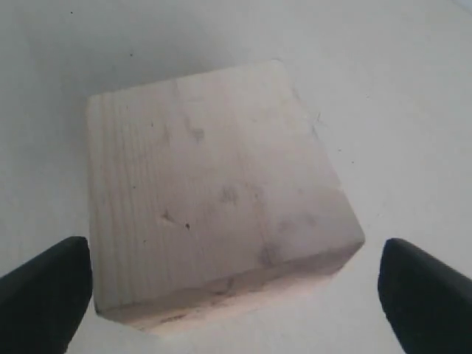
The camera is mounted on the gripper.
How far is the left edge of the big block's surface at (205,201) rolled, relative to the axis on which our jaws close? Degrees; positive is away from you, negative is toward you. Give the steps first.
Normal (right, down, forward): x=-0.06, y=-0.45, z=-0.89
Line between the fingertips: x=1.00, y=0.02, z=0.02
Result: 5
